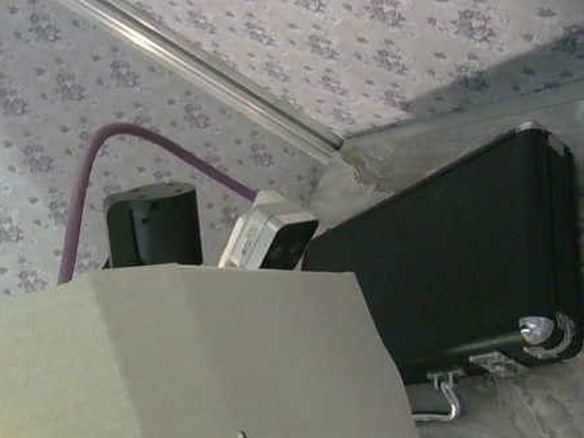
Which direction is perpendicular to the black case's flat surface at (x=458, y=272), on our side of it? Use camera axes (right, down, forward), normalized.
x=-0.78, y=-0.43, z=-0.45

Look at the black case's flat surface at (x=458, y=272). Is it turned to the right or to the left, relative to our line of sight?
To the left

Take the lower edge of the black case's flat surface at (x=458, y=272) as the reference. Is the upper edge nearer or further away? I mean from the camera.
Further away

